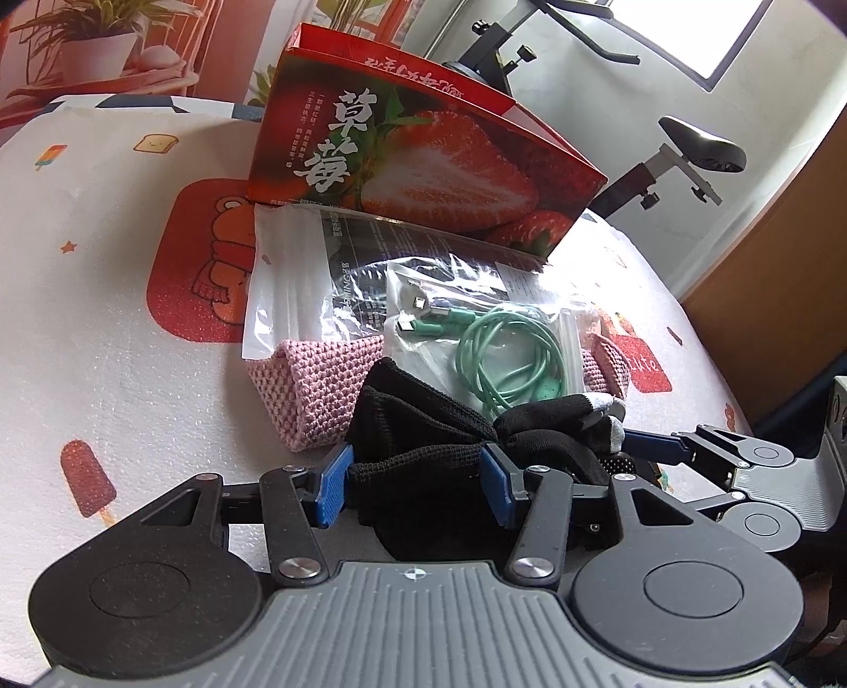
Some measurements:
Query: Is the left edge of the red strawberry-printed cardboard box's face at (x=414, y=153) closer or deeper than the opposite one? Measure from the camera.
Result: Closer
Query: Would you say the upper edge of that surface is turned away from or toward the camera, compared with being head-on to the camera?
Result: Toward
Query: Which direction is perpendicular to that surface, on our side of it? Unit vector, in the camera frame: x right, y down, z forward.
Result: x=0.20, y=0.78, z=-0.60
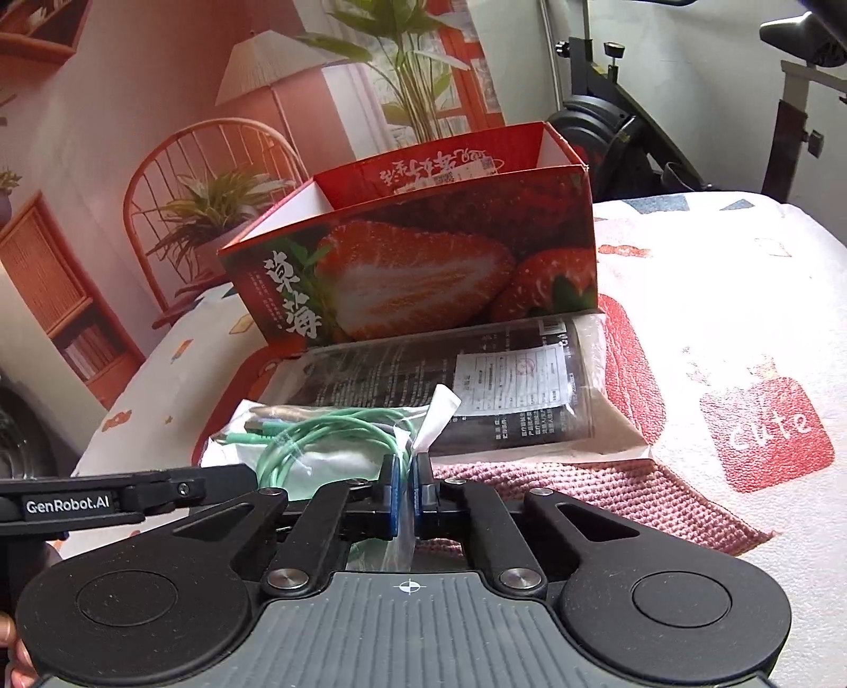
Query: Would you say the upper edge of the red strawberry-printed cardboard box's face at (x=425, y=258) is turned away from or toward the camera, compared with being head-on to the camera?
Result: Toward
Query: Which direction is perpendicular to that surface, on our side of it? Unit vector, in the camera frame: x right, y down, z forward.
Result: x=-0.18, y=0.63, z=-0.75
